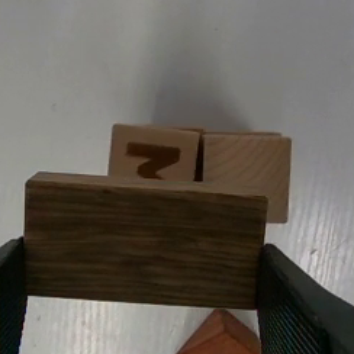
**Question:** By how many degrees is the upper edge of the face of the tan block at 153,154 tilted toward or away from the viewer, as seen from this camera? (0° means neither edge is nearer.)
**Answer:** Away from the viewer by 4 deg

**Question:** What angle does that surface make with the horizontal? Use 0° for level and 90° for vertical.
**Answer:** 7 deg

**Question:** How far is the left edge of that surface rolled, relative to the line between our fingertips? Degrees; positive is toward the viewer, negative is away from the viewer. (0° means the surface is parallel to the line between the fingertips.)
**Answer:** 0

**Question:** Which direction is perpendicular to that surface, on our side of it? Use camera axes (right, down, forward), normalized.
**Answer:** x=0.02, y=-0.03, z=-1.00

